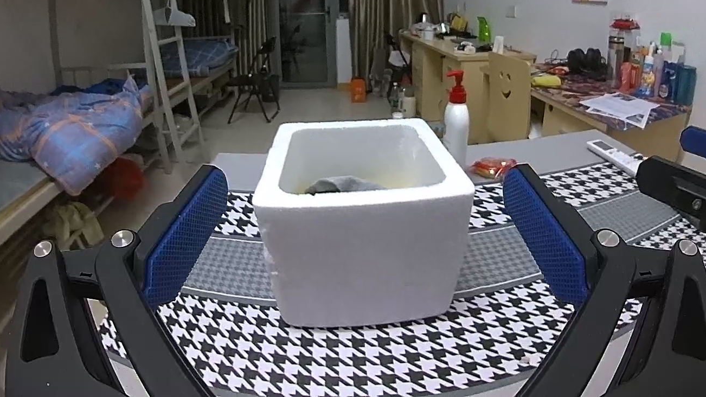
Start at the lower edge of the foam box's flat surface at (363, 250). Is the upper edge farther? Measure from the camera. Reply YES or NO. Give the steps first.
Normal (right, down, forward): x=0.08, y=0.54, z=-0.84
Result: NO
